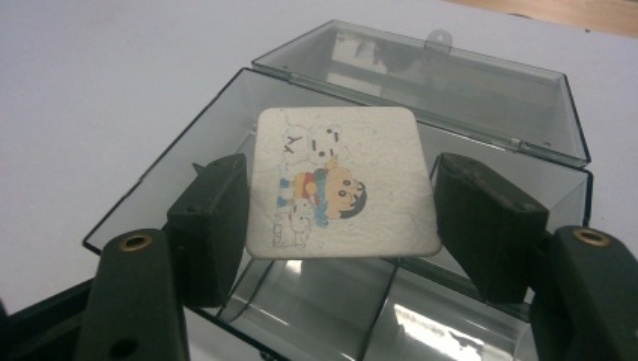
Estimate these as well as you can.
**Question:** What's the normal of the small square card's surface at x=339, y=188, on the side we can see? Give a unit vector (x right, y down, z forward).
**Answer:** [0.00, -0.43, -0.90]

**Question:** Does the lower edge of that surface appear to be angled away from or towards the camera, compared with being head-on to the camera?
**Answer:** towards

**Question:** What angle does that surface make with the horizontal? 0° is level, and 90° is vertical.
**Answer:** 9°

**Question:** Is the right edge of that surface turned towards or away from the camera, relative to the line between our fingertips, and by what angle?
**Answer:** towards by 1°

